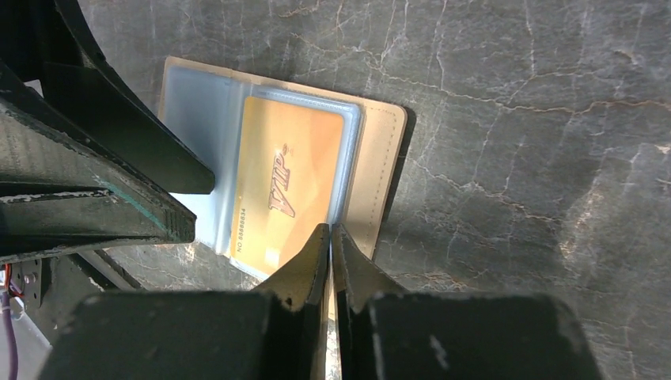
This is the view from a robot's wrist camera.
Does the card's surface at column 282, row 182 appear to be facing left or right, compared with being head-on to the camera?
left
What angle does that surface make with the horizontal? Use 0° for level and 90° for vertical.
2°
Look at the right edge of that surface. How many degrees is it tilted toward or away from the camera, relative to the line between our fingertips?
toward by 32°
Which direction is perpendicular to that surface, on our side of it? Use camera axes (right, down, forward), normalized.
[-0.53, 0.11, -0.84]
